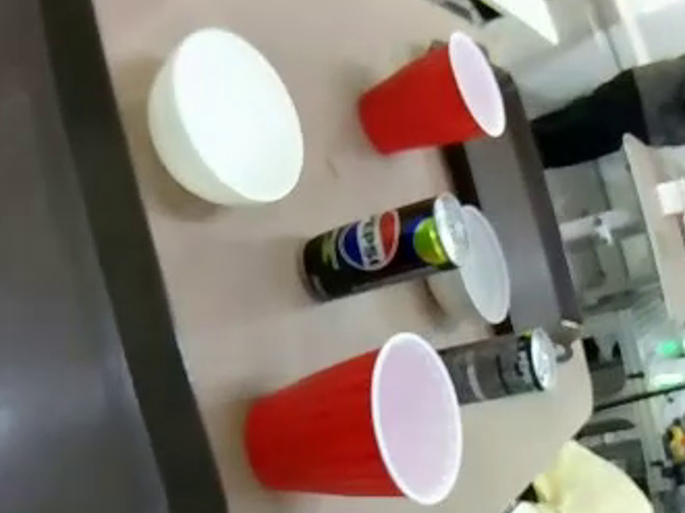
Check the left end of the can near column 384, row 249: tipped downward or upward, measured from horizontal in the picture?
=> down
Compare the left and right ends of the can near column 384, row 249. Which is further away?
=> the left end
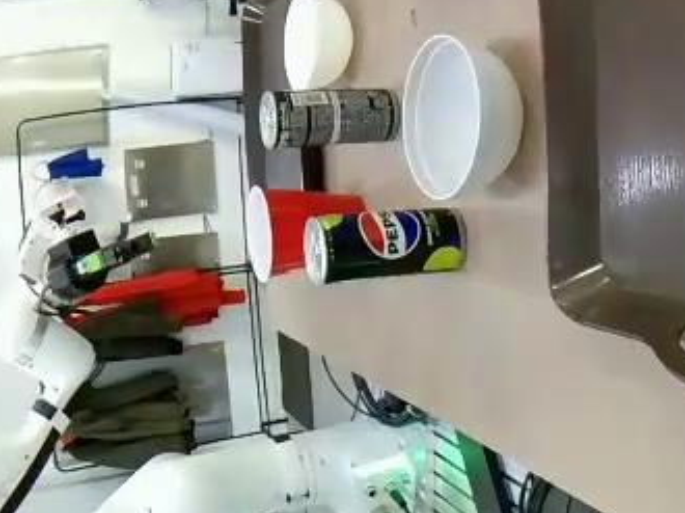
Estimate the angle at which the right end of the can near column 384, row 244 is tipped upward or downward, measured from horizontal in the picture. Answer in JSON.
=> {"direction": "up", "degrees": 6}
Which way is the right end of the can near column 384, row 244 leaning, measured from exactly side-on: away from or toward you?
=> away
